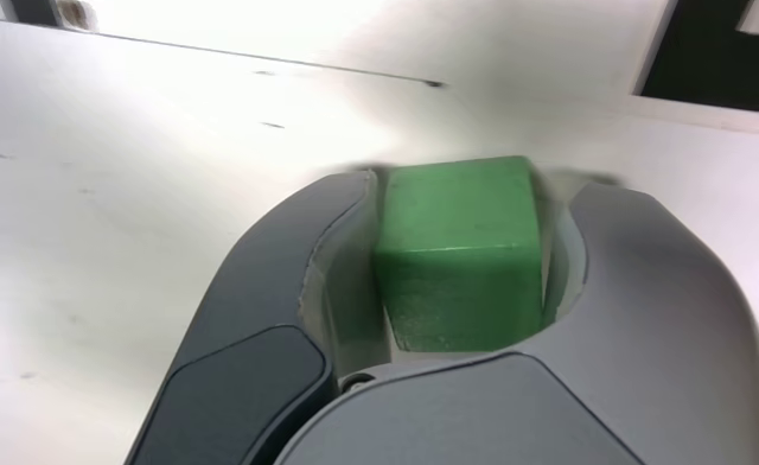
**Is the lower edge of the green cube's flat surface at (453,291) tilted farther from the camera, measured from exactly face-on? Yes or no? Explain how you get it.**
Normal (right, down, forward): [-0.17, 0.57, -0.80]
Result: Yes.

